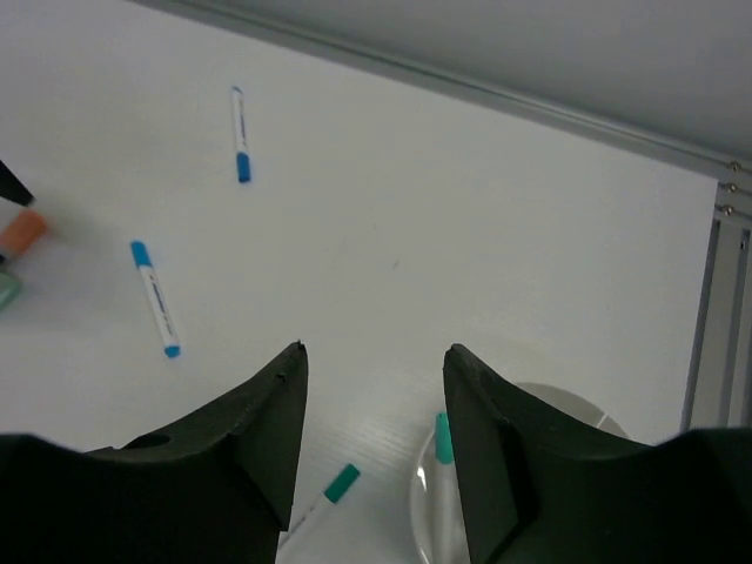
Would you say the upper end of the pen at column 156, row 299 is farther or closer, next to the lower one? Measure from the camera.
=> farther
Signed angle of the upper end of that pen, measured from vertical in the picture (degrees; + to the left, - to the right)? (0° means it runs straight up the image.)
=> 19
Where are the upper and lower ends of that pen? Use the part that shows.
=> column 136, row 240 and column 176, row 356
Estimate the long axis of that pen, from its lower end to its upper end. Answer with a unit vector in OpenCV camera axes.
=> (-0.45, -0.81, 0.36)
